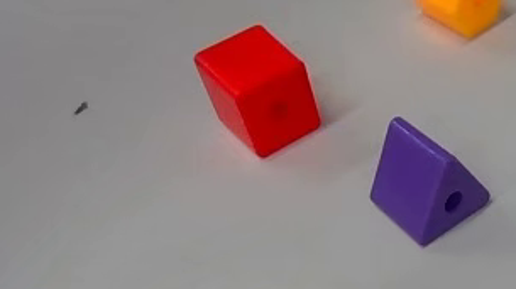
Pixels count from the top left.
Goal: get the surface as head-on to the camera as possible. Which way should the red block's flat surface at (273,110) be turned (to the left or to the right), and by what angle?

turn it left by 29 deg

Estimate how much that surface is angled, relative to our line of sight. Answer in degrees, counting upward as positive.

-27

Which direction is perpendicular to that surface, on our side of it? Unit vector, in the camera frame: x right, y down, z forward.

x=0.43, y=0.44, z=-0.79

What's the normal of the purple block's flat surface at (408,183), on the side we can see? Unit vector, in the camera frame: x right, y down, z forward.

x=-0.84, y=0.11, z=-0.53

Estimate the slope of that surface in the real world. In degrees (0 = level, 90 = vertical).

63 deg

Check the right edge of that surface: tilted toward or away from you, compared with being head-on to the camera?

toward

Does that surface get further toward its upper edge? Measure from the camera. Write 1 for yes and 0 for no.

0

